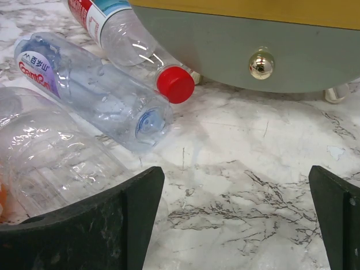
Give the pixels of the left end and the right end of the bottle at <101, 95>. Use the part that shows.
<18, 39> and <163, 136>
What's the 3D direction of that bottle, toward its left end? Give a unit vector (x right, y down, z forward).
[-0.77, -0.52, 0.36]
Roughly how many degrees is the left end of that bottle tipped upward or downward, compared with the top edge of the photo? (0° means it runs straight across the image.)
34° upward
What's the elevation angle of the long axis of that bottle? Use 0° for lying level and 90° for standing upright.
9°
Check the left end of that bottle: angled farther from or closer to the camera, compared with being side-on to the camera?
farther from the camera
